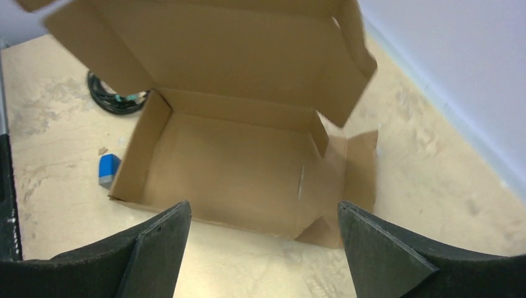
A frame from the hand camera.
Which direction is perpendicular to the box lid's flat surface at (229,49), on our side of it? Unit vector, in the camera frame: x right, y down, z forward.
[-0.20, 0.92, -0.34]
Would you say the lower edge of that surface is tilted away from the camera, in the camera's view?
Yes.
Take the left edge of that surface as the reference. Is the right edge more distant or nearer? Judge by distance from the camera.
Nearer.
